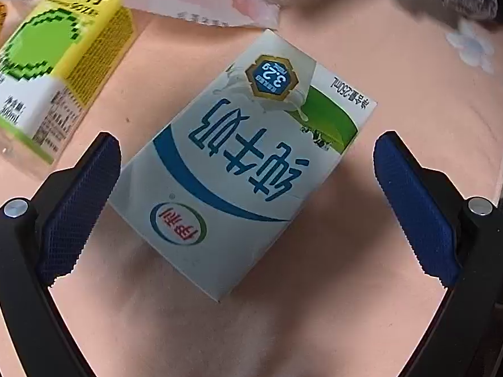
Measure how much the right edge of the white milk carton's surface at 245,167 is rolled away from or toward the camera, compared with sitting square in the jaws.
away from the camera by 1 degree
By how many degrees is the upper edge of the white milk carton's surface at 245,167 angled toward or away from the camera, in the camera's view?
away from the camera by 16 degrees
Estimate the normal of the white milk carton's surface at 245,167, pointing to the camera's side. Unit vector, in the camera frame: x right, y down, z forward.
(0.05, -0.22, -0.97)
